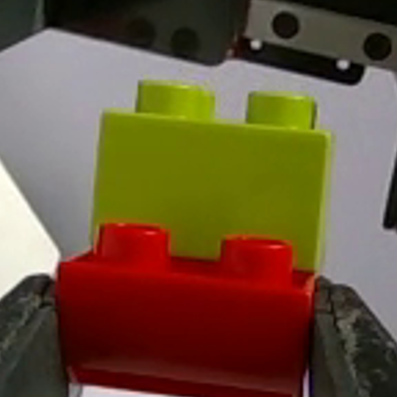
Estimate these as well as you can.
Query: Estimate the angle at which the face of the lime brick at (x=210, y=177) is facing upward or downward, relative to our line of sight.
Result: up by 7 degrees
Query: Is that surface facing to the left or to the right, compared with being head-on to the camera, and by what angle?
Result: left by 5 degrees
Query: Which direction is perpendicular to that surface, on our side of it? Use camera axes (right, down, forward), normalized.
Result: [-0.09, -0.10, -0.99]
